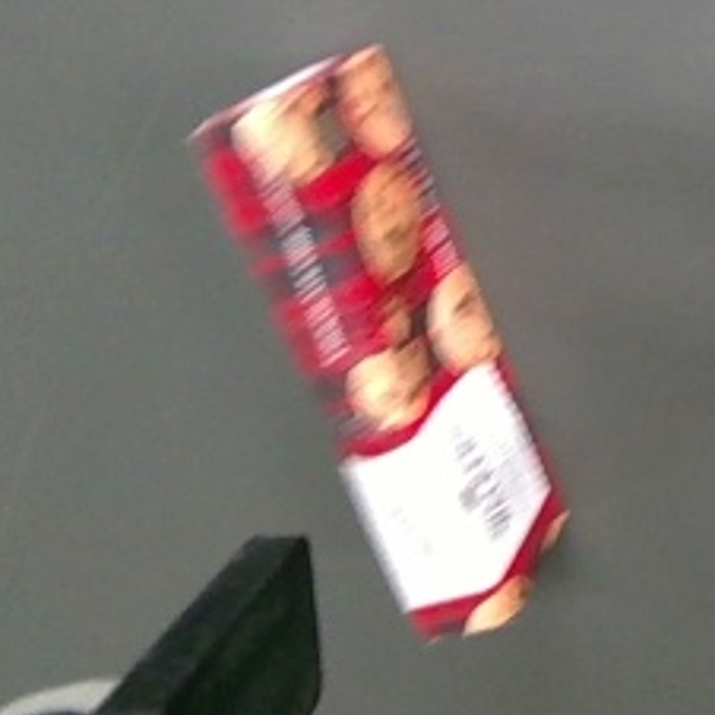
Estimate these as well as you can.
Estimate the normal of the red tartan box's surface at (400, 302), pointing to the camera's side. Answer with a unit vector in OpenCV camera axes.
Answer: (0.72, -0.13, -0.68)
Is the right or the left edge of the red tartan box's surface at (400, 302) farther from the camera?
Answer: Right
